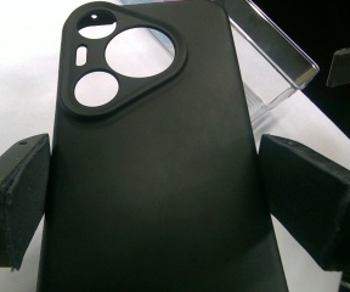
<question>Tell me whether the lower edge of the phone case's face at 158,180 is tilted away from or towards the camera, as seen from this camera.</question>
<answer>Towards.</answer>
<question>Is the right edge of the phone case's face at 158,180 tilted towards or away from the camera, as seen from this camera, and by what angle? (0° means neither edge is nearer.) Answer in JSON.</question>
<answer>{"direction": "away", "degrees": 5}</answer>
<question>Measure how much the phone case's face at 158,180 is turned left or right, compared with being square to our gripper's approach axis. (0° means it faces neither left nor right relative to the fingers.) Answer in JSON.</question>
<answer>{"direction": "left", "degrees": 2}</answer>
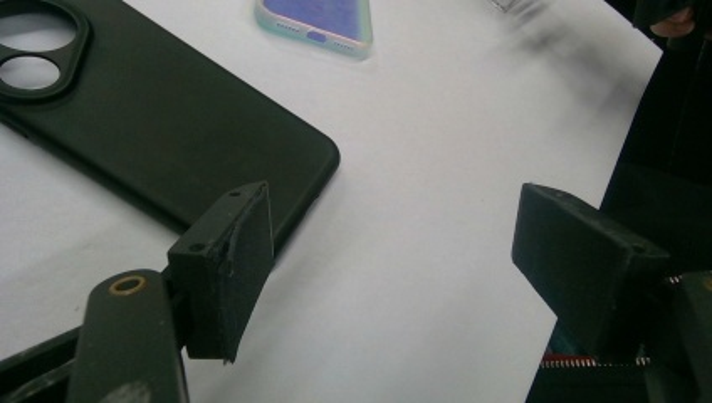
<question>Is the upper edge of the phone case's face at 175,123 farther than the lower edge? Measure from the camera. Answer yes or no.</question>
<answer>Yes.</answer>
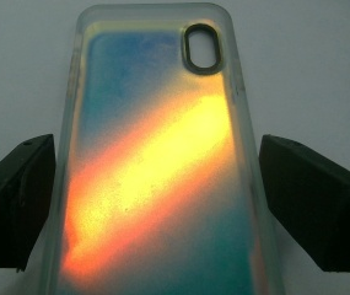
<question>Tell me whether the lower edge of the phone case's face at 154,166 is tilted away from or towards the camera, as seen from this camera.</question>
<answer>Towards.</answer>
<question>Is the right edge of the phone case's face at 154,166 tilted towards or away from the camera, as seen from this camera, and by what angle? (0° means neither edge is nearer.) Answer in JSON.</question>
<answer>{"direction": "away", "degrees": 3}</answer>
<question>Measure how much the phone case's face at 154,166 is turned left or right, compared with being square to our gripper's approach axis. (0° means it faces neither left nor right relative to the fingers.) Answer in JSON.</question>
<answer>{"direction": "left", "degrees": 2}</answer>
